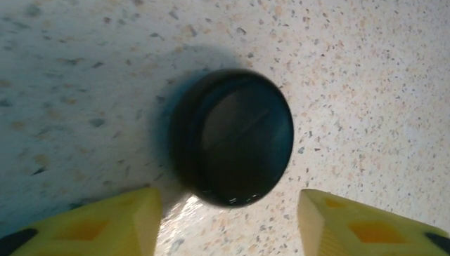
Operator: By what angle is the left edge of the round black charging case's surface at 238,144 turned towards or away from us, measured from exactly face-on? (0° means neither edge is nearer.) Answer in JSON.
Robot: {"direction": "towards", "degrees": 34}
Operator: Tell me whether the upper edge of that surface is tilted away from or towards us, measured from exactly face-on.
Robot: towards
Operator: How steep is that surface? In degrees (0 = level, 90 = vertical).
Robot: 2°
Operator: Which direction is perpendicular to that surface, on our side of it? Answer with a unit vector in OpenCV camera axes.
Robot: [0.51, 0.14, -0.85]
